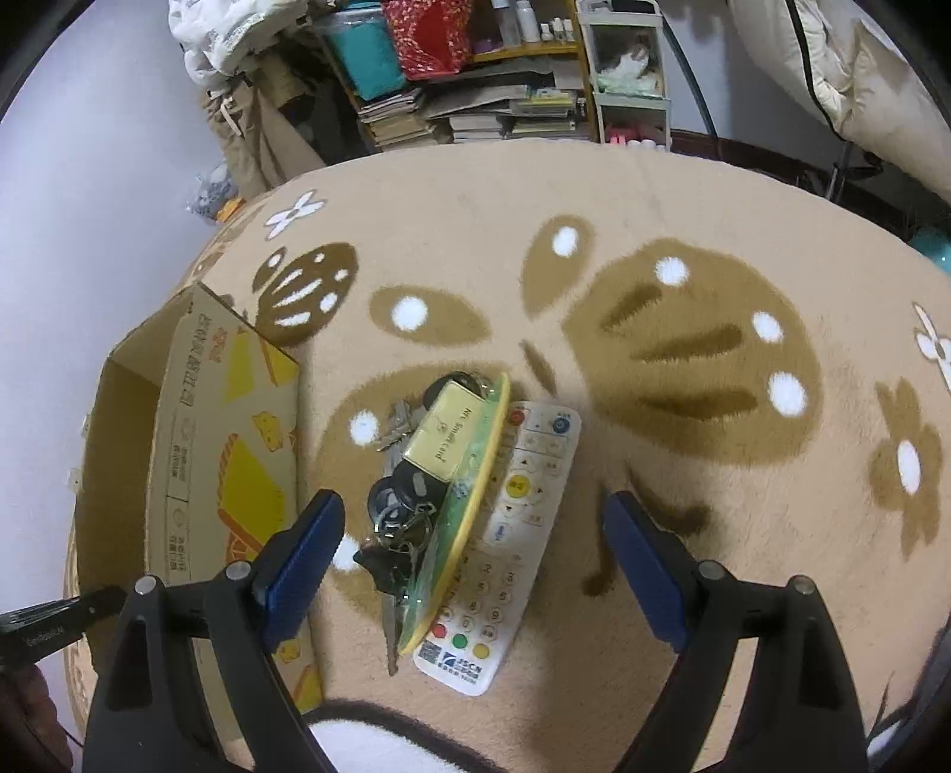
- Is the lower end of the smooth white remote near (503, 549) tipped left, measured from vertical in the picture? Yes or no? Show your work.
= Ends: lower (451, 689); upper (548, 402)
Result: Yes.
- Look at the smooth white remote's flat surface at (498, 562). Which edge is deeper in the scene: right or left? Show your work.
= Normal (right, down, forward): [-0.37, -0.47, -0.80]
Result: The left edge.
